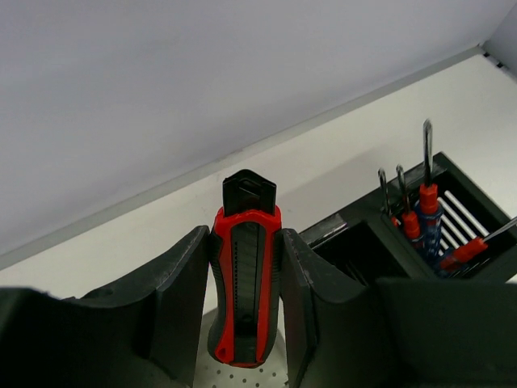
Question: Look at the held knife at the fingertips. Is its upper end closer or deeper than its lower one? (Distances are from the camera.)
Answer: Closer

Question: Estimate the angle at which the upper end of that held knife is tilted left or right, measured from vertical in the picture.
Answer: Right by 1°

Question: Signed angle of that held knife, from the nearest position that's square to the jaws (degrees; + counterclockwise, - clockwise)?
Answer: -1

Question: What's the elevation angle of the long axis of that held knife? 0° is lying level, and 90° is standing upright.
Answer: 61°

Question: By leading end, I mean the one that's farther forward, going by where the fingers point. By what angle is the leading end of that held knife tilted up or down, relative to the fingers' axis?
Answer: Up by 72°

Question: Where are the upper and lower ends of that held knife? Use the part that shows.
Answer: (x=248, y=169) and (x=245, y=368)

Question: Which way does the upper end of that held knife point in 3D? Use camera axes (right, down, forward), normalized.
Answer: (0.03, -0.85, -0.53)

